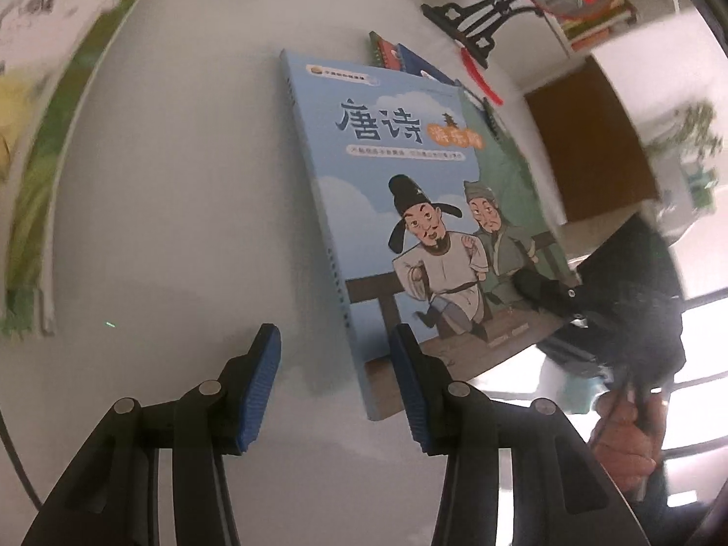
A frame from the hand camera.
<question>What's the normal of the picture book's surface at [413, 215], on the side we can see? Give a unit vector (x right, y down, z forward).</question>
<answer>(0.42, -0.23, -0.88)</answer>
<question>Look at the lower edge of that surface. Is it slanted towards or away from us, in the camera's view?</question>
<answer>towards</answer>
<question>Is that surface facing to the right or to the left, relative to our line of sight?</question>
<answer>right</answer>
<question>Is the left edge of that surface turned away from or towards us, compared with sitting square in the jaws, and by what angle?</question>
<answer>towards by 18 degrees</answer>
